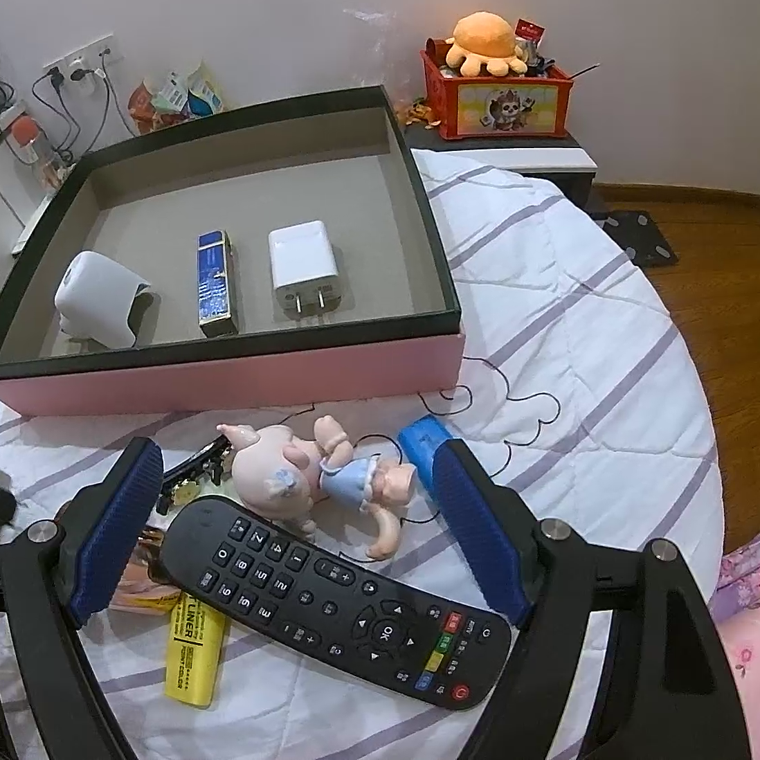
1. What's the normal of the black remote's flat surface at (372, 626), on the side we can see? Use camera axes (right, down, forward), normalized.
[0.11, -0.45, -0.88]
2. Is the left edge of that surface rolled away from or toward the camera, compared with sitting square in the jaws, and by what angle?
4° away from the camera
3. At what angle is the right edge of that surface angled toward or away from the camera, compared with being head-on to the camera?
6° away from the camera
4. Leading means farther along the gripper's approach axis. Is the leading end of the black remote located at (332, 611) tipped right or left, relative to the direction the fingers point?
left
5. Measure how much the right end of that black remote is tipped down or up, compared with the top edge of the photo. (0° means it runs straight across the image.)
24° down
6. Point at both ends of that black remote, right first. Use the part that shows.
(503, 671) and (171, 522)
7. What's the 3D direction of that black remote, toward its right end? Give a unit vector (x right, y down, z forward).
[0.92, 0.38, -0.09]
